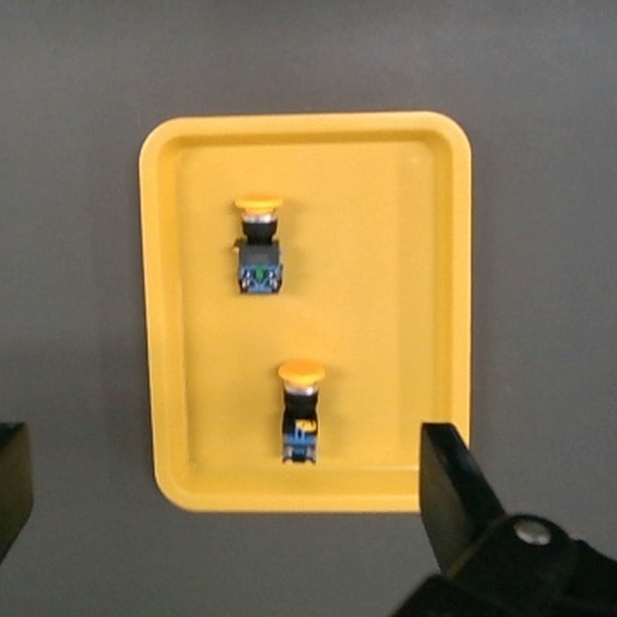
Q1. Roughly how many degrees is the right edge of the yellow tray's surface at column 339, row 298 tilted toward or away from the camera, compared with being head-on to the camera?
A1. 4 degrees away

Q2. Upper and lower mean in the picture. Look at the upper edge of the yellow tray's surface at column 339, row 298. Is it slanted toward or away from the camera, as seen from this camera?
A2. Toward

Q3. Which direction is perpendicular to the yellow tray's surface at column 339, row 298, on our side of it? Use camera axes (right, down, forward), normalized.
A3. [0.02, 0.25, -0.97]

